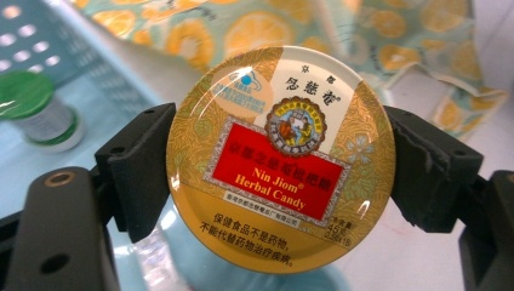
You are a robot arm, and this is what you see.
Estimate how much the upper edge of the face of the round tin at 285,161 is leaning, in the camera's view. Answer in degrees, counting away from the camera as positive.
-7

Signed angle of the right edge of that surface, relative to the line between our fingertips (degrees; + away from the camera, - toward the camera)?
0

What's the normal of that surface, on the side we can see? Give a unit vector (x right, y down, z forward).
x=0.00, y=0.06, z=-1.00

